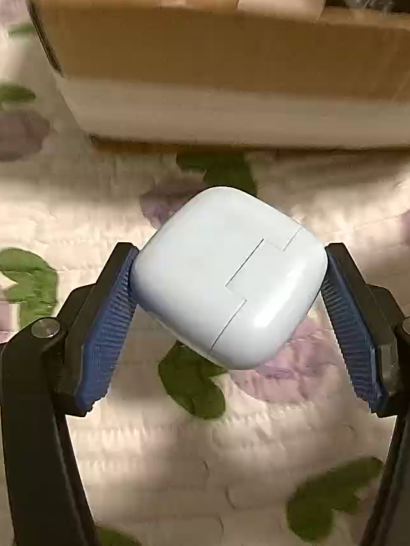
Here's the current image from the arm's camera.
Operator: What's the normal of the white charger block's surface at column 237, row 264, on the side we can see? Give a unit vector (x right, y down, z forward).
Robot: (-0.01, -0.36, -0.93)
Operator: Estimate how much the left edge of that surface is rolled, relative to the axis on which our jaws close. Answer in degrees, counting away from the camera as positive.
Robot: -1
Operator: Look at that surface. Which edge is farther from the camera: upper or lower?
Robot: The upper edge
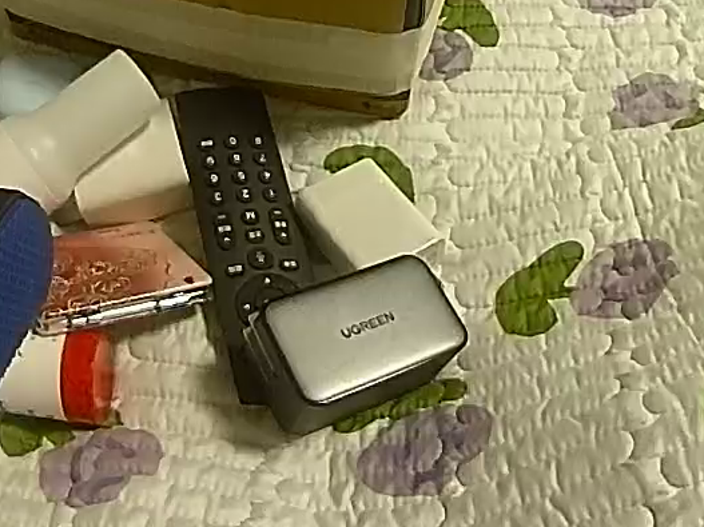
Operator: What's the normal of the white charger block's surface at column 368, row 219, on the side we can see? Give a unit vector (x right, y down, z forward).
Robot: (0.01, -0.54, -0.84)
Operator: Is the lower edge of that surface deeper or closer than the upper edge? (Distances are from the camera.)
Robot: Closer
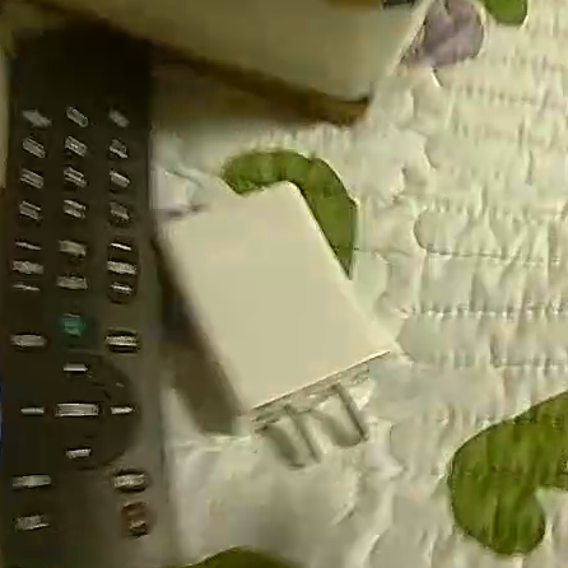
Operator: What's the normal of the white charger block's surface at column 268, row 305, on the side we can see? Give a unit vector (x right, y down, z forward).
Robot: (0.08, -0.39, -0.92)
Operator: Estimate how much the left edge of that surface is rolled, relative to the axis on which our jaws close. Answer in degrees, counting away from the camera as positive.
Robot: -7
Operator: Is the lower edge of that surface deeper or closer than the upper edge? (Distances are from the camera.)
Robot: Closer
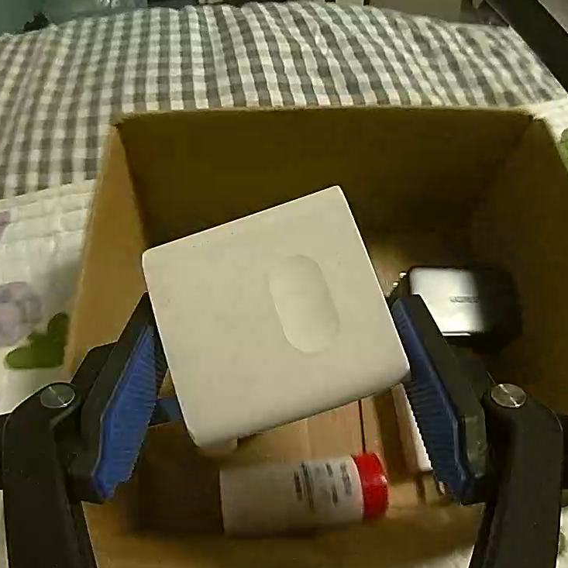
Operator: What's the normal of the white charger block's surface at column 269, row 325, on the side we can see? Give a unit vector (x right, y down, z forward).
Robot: (-0.02, -0.20, -0.98)
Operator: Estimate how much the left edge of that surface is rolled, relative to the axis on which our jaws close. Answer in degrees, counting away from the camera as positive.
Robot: 3
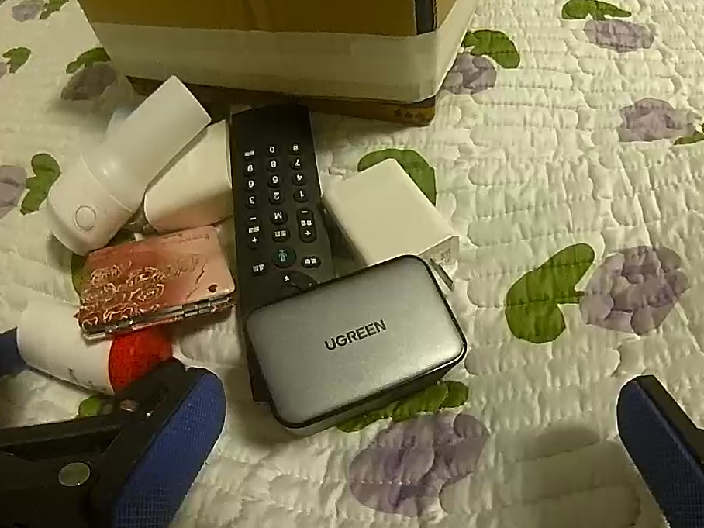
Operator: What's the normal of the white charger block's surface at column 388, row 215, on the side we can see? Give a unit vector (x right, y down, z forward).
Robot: (-0.17, -0.50, -0.85)
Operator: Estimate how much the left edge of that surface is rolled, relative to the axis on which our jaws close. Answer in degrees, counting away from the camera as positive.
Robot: 3
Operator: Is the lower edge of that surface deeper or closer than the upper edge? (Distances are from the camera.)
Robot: Closer
